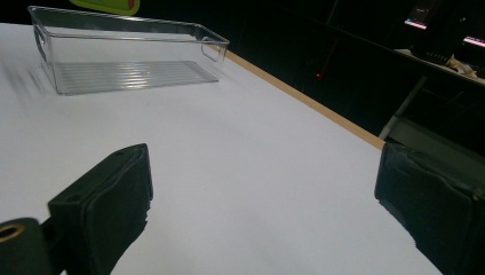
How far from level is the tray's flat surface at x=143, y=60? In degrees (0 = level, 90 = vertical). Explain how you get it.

Normal (right, down, forward): [0.57, 0.74, -0.36]
Up: [0.26, -0.80, -0.54]
Result: 76°

